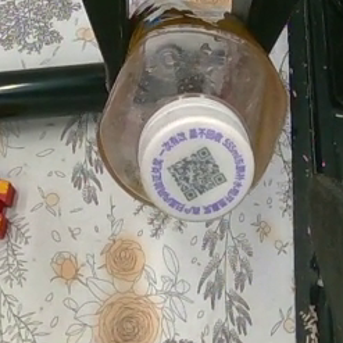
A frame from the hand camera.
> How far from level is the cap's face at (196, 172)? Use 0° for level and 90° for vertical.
41°
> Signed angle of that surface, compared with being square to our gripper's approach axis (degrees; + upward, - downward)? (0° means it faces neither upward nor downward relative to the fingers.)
33
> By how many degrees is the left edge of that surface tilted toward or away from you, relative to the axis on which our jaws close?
toward by 1°
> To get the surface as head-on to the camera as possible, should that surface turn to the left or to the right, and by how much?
turn it left by 5°
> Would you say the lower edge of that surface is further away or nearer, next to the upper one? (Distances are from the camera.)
further away
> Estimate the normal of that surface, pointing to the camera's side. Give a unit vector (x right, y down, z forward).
(0.04, 0.39, -0.92)
